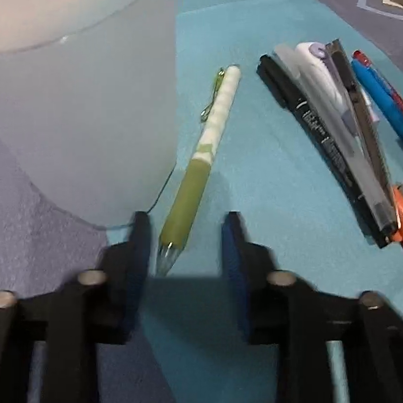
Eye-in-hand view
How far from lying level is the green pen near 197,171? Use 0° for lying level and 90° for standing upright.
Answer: 1 deg
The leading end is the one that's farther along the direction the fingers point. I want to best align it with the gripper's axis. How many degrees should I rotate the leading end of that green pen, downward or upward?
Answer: Turn it 39 deg down
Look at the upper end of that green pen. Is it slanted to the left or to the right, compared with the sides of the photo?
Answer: Right
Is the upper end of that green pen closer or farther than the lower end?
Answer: Farther
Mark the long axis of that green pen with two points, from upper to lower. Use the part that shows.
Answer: 234,65 and 159,276
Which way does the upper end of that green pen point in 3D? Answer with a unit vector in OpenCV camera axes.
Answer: x=0.28, y=-0.86, z=0.41
